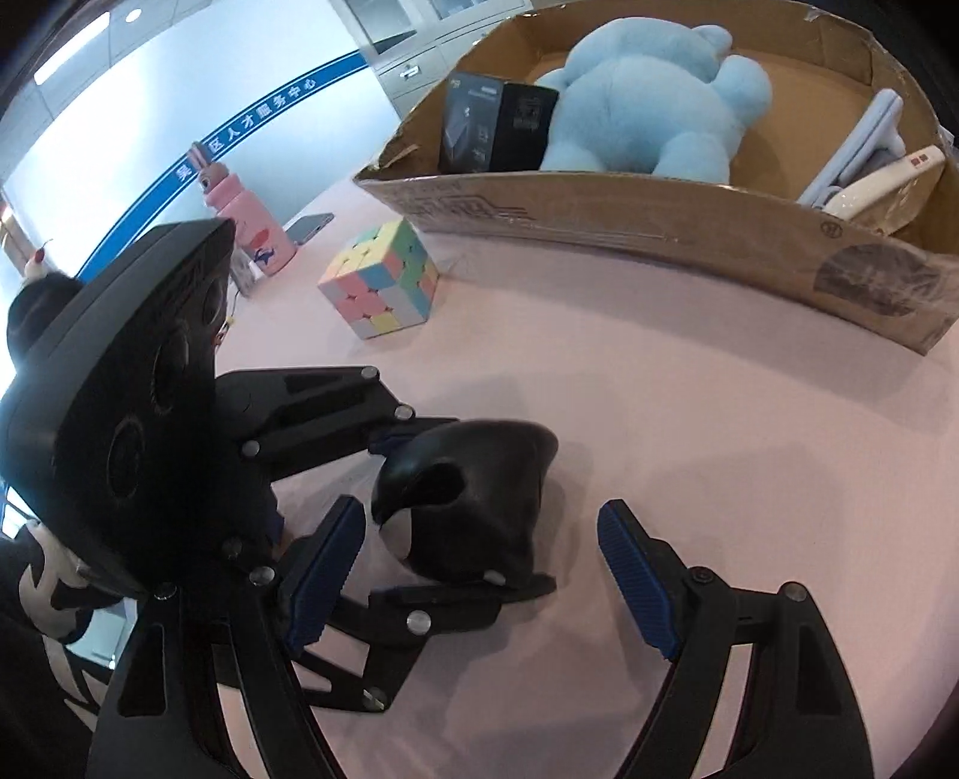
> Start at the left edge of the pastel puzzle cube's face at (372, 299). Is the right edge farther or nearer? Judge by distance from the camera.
nearer
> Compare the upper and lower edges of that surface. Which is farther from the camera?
the lower edge
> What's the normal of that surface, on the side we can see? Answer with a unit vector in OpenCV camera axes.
x=-0.07, y=0.78, z=-0.62
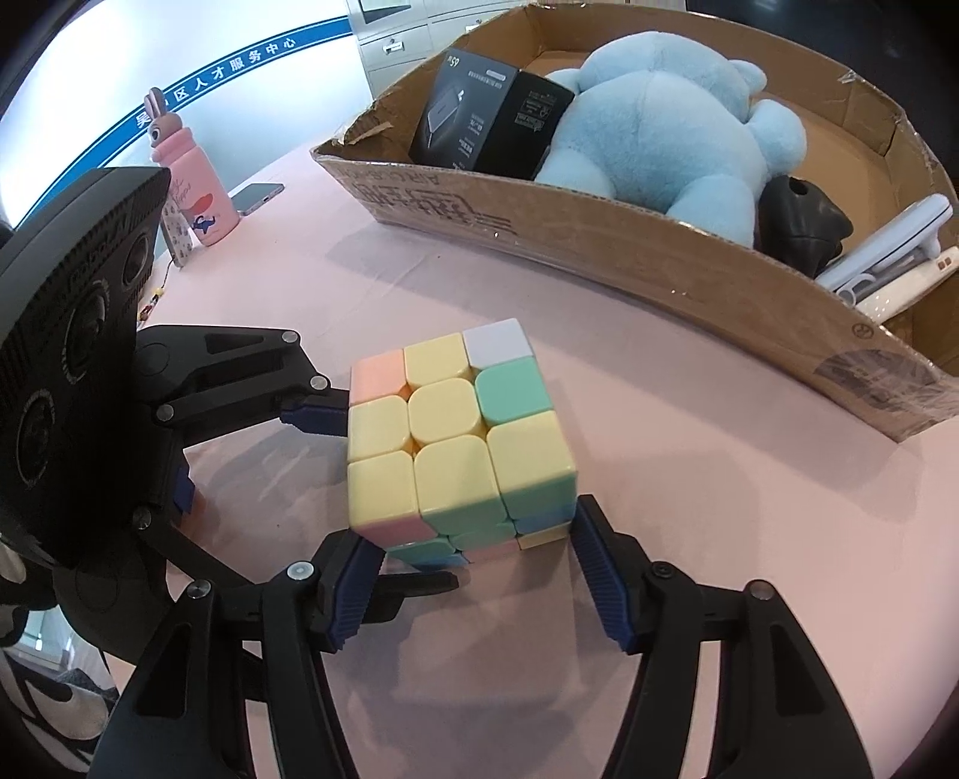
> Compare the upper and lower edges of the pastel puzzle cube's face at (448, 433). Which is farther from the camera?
the upper edge
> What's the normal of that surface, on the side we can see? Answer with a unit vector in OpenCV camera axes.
x=-0.14, y=-0.62, z=-0.77
